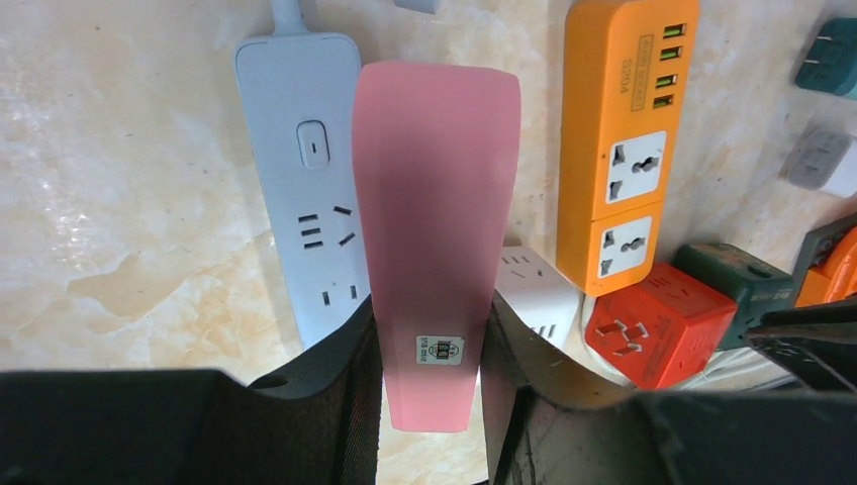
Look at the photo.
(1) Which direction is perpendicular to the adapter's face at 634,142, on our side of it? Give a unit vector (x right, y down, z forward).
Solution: x=0.33, y=0.47, z=-0.82
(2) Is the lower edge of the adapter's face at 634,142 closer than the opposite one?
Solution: No
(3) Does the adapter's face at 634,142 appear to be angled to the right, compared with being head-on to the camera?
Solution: Yes
